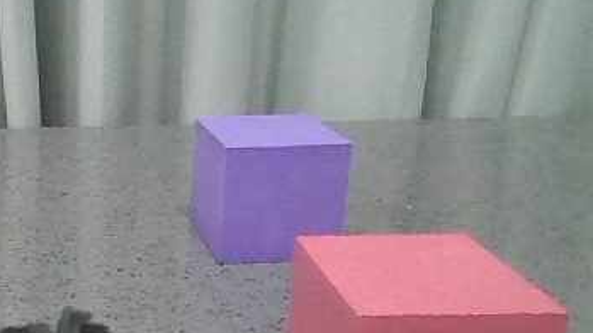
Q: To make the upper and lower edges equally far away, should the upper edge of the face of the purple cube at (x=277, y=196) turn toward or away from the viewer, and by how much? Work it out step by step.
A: Normal (right, down, forward): (0.32, 0.30, -0.90)
Result: Turn it away from the viewer by 21°.
